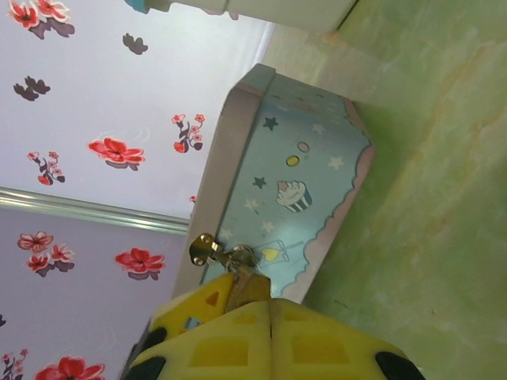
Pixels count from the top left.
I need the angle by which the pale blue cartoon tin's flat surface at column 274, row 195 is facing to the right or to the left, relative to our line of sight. Right by 4°
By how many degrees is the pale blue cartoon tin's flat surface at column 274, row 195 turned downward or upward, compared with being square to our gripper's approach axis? Down by 4°
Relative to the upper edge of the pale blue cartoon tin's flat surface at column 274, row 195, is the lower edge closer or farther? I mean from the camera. Farther
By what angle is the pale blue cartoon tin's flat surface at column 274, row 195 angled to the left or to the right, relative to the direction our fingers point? Right by 2°
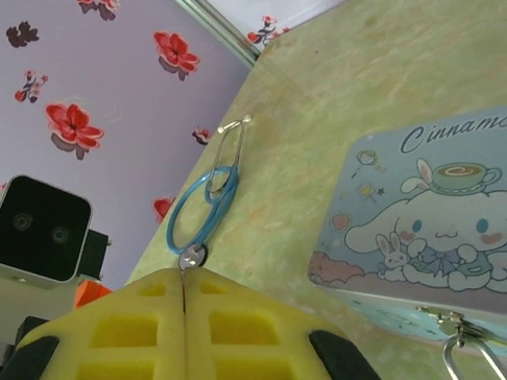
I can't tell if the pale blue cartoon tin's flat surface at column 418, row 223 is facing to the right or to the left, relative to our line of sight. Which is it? Left
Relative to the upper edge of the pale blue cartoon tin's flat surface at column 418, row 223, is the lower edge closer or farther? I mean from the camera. Closer
